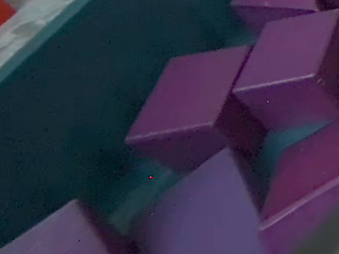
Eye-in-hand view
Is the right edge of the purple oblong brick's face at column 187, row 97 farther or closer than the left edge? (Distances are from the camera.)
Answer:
Closer.
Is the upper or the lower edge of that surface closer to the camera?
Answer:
Lower.
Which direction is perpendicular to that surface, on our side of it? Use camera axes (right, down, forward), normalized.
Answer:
(-0.54, -0.49, -0.68)
